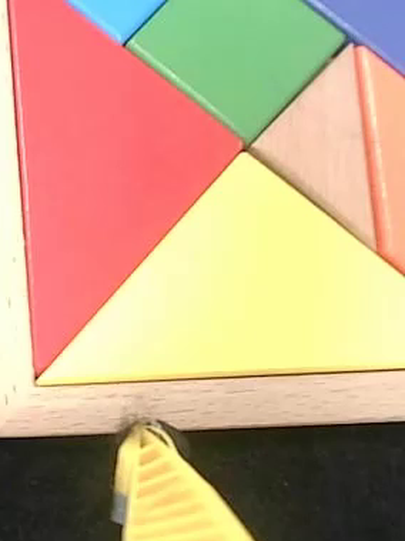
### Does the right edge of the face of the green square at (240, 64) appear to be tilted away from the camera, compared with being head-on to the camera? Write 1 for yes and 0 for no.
1

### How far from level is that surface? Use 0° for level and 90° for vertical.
1°.

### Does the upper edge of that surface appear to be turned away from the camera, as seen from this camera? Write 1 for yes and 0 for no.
1

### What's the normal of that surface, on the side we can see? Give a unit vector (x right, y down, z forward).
(0.37, -0.24, -0.90)

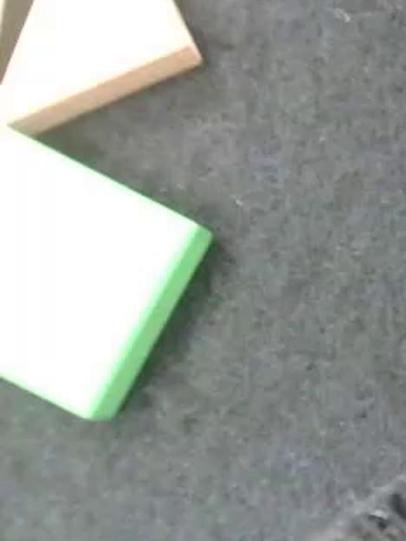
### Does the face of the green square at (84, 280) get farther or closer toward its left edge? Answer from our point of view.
Farther.

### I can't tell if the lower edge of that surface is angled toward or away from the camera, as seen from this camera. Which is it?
Toward.

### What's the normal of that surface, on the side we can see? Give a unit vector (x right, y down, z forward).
(-0.32, -0.15, -0.93)

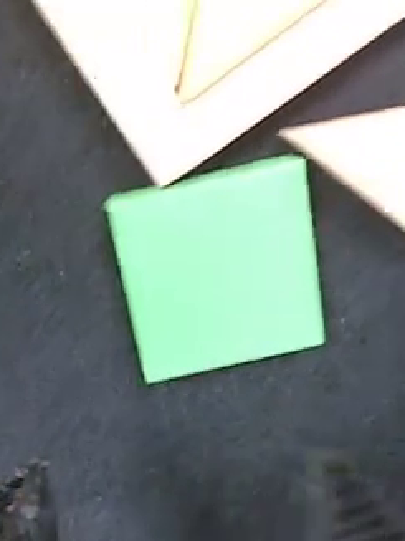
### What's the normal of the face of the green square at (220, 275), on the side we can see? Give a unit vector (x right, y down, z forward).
(0.16, 0.20, -0.97)

